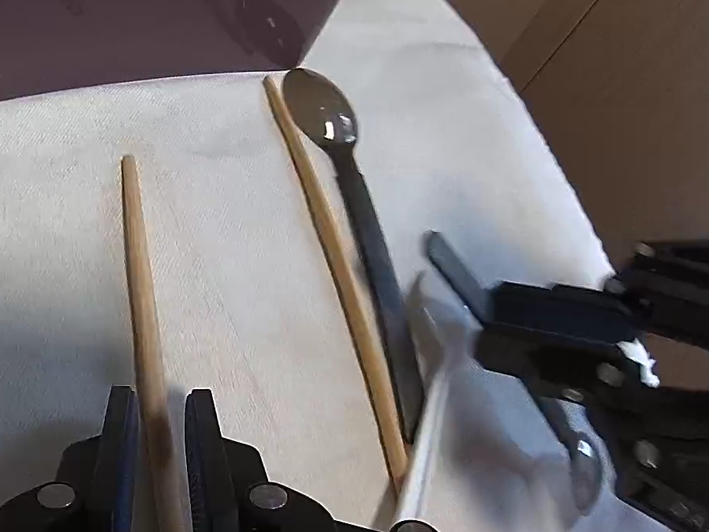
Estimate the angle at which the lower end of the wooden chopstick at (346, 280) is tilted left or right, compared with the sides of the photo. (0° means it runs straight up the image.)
19° right
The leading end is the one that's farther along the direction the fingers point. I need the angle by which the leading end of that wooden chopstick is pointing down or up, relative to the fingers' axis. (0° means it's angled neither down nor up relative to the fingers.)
53° up
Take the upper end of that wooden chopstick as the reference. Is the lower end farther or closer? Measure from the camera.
closer
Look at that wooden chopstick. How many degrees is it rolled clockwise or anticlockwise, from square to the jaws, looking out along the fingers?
15° anticlockwise
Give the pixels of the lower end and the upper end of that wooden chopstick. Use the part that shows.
(405, 490) and (264, 78)
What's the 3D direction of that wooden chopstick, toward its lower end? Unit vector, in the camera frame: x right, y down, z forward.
x=0.33, y=0.91, z=-0.25
